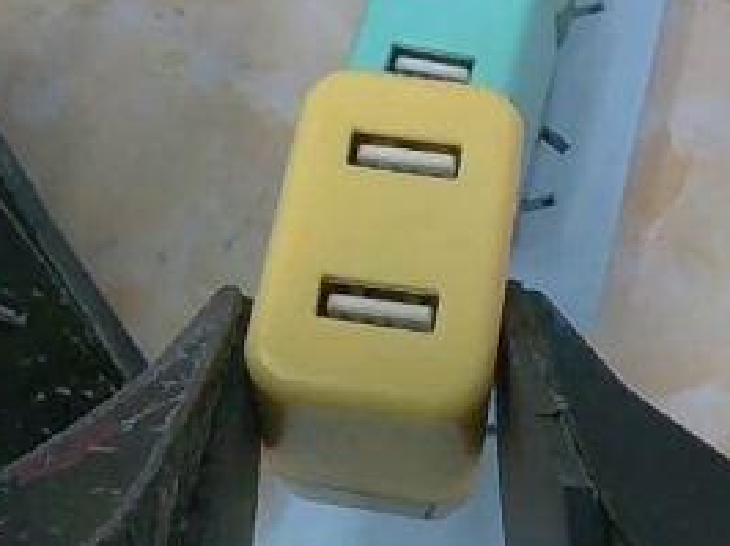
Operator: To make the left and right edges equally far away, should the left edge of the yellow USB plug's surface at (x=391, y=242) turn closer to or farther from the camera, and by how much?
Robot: 0°
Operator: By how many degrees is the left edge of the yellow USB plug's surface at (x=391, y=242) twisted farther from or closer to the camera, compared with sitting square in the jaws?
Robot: closer to the camera by 1°
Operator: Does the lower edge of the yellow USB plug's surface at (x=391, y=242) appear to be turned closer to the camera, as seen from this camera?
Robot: yes
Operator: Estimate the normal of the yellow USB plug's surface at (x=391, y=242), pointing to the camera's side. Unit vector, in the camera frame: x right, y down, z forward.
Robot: (-0.02, -0.35, -0.94)
